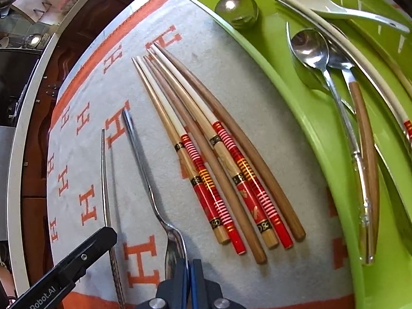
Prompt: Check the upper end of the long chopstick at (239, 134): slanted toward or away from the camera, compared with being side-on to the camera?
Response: Away.

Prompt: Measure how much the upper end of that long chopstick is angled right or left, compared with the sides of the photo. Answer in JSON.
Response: {"direction": "left", "degrees": 37}

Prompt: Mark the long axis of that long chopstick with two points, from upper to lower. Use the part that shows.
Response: (157, 44) and (302, 240)

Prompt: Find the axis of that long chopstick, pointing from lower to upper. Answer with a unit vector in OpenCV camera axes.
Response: (-0.44, -0.75, 0.50)

